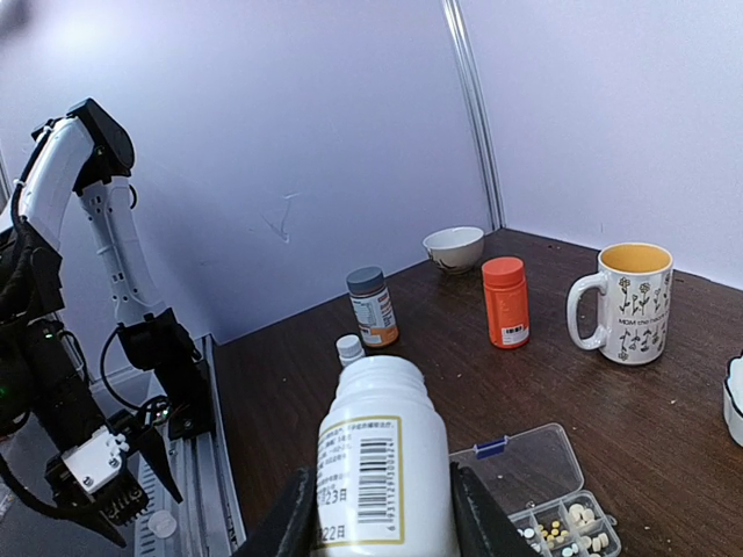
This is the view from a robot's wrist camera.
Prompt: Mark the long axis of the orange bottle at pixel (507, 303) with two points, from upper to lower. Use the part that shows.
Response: (501, 257) and (511, 348)

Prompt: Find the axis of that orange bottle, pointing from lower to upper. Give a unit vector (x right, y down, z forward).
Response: (-0.24, -0.91, -0.33)

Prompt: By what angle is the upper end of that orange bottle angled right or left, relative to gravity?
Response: left by 1 degree

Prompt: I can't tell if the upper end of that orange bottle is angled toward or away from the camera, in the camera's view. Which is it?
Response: toward the camera

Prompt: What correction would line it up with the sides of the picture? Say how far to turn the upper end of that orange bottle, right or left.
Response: turn it right by 7 degrees

